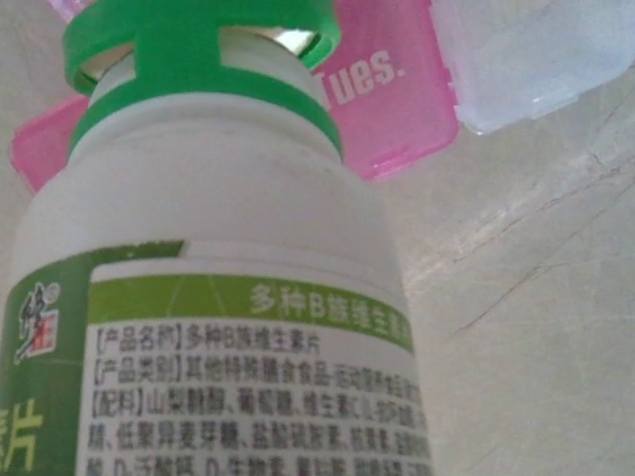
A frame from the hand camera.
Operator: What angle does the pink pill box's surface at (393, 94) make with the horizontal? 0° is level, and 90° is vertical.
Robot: 3 deg
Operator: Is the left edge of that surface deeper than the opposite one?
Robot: no
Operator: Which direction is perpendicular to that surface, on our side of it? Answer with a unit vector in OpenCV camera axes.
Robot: x=0.12, y=0.34, z=-0.93
